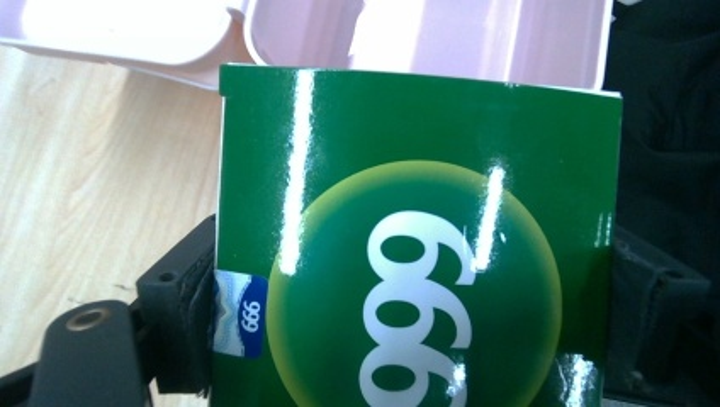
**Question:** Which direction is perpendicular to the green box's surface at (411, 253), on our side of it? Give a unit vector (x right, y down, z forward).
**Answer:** x=0.00, y=0.01, z=-1.00

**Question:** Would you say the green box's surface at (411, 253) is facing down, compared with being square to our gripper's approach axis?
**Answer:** Nope

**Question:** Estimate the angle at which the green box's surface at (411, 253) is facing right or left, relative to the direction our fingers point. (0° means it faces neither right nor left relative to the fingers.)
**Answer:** 0°

